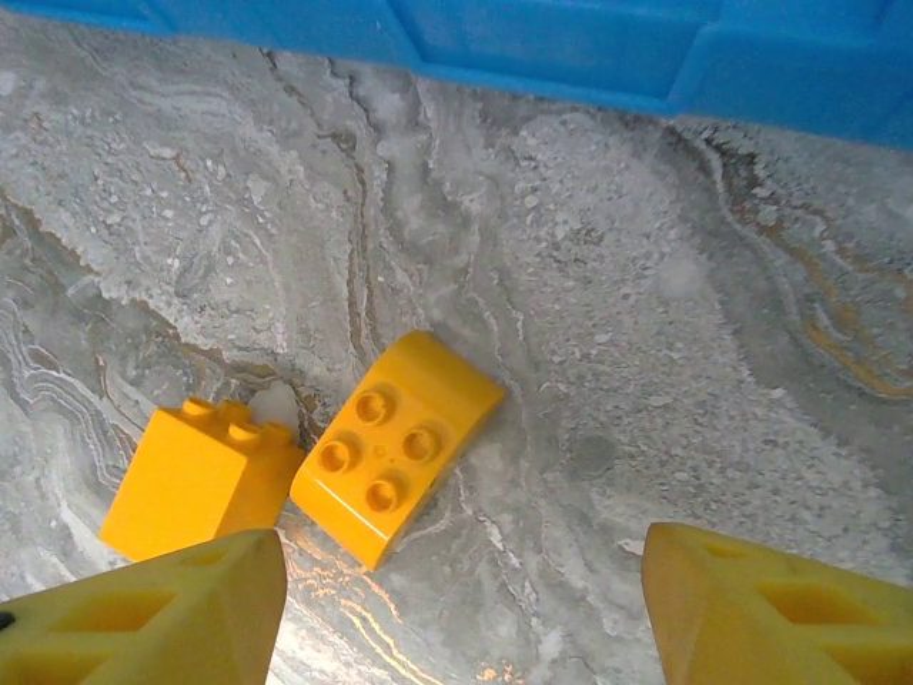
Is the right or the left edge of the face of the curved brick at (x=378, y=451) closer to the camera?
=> Right
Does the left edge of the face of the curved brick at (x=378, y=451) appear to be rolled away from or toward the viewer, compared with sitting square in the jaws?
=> Away
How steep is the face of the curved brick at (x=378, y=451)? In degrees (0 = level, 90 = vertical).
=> 5 degrees
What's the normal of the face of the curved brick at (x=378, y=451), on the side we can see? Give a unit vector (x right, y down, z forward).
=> [-0.17, -0.21, -0.96]
